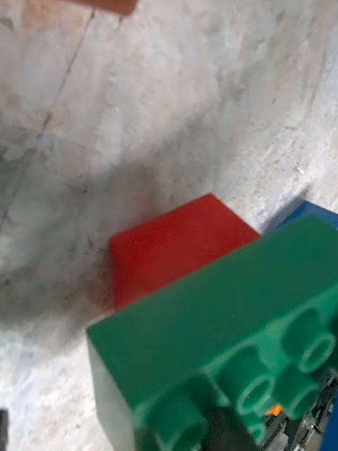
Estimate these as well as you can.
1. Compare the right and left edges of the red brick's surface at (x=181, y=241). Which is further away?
Right.
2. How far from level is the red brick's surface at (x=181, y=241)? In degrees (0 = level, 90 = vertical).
77 deg.
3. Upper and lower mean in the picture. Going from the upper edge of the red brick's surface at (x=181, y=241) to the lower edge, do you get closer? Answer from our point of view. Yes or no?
Yes.
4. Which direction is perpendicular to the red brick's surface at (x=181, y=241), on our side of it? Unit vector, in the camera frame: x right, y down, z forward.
[0.27, -0.71, -0.65]
